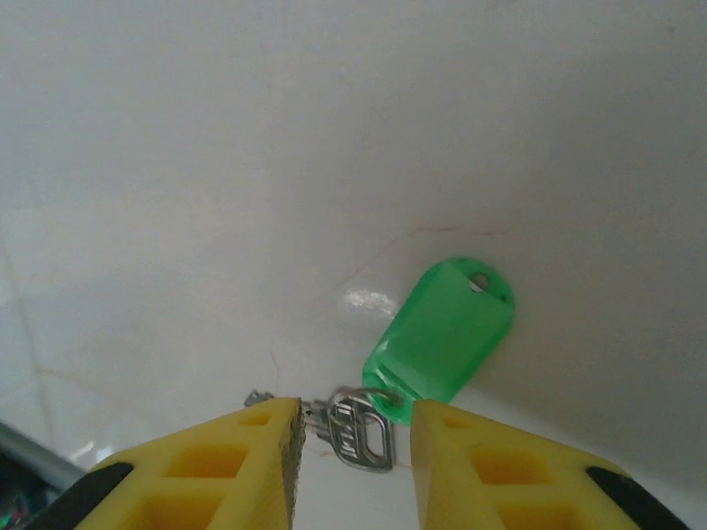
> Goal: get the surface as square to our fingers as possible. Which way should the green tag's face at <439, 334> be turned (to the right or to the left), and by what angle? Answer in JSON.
{"turn": "right", "degrees": 25}
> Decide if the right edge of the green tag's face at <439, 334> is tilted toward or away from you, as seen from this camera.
Toward
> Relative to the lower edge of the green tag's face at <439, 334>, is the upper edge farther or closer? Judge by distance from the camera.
Closer
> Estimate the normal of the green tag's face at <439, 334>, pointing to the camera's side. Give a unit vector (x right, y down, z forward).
(-0.42, 0.24, -0.88)
